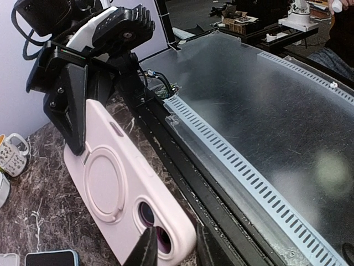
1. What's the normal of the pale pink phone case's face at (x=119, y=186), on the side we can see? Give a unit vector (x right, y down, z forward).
(-0.57, -0.09, -0.81)
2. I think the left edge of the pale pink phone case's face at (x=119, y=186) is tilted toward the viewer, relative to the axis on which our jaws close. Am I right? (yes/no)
no
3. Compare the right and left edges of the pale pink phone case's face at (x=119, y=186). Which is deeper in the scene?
left
